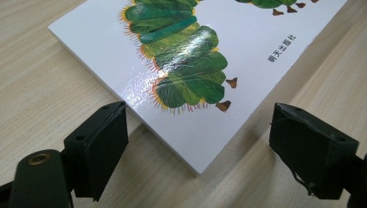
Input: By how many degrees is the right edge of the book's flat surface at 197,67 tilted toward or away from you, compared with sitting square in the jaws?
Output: 1 deg away.
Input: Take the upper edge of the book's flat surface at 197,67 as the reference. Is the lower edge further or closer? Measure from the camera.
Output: Closer.
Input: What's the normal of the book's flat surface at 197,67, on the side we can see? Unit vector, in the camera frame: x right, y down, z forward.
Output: x=0.01, y=-0.40, z=-0.92
